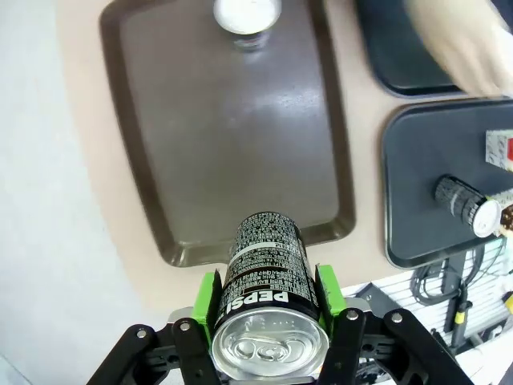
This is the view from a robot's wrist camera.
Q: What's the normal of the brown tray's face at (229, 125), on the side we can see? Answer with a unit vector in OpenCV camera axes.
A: (-0.01, 0.34, -0.94)
